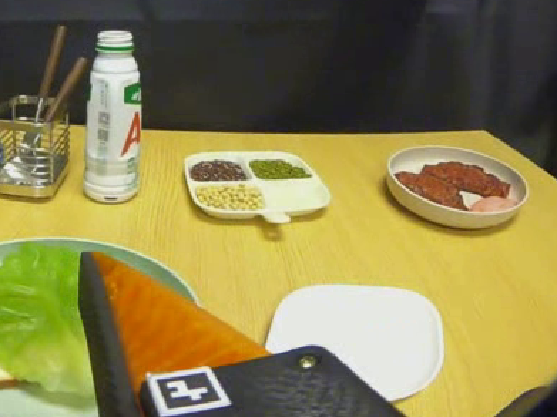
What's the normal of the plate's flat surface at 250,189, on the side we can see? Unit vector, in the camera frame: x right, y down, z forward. (0.17, -0.85, -0.50)
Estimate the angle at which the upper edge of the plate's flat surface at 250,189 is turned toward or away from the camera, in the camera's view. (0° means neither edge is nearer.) 62° away
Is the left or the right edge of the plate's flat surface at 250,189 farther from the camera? Right
